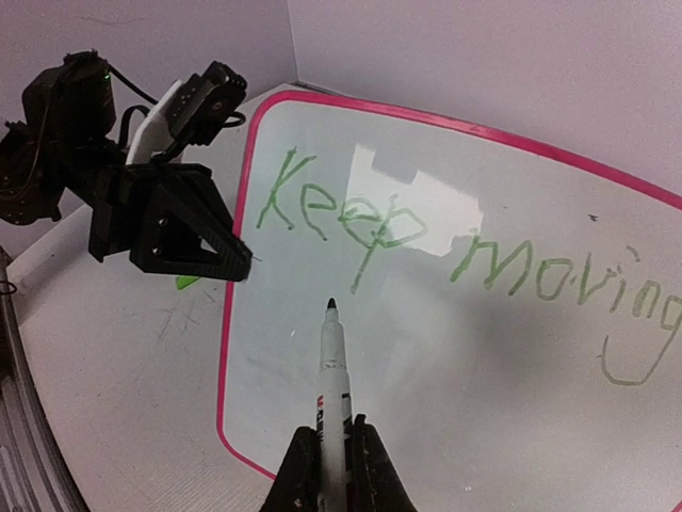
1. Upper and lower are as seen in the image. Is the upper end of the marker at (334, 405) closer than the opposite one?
no
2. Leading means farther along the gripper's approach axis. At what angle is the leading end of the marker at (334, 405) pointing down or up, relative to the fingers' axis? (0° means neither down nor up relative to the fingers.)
3 deg up
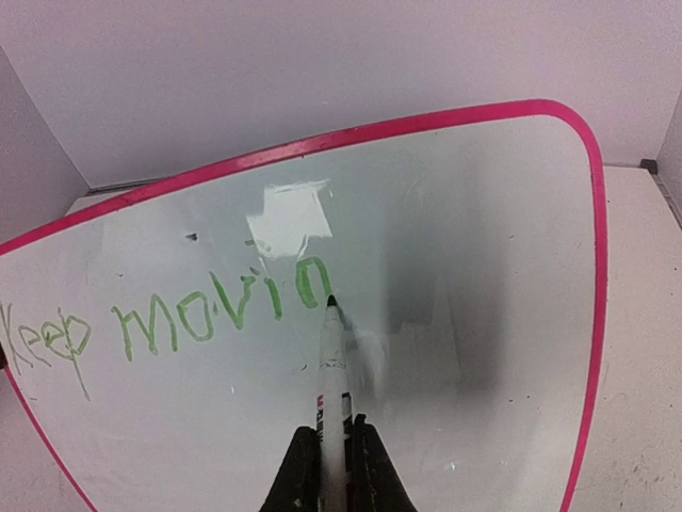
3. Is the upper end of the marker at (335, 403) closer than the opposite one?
no
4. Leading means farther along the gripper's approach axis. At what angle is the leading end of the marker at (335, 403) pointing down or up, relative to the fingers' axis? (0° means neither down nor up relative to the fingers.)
3 deg down
